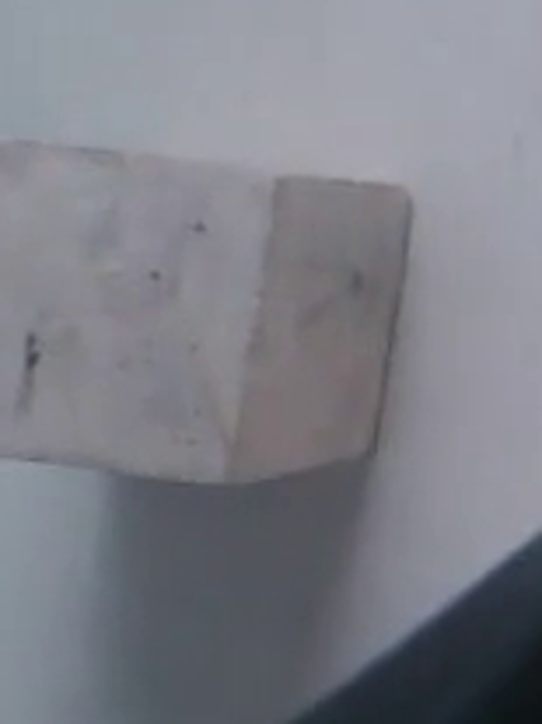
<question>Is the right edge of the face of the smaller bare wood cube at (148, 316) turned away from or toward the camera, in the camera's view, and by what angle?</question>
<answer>toward by 30°</answer>
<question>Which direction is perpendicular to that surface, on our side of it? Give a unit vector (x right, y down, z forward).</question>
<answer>[-0.45, 0.03, -0.89]</answer>
